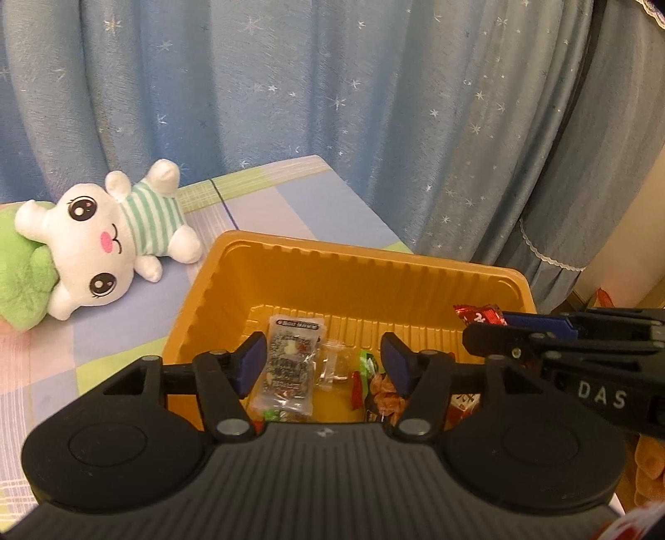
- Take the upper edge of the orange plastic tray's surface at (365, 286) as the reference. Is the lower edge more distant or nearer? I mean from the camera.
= More distant
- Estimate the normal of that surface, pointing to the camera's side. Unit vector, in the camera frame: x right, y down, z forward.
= x=-0.11, y=0.57, z=-0.82
